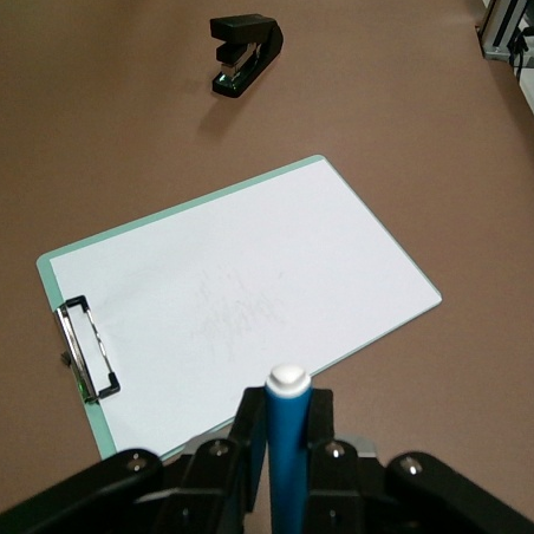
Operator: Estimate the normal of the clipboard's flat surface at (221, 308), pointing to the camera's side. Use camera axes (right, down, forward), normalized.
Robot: (0.00, -0.56, -0.83)
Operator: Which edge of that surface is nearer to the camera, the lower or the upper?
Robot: the lower edge
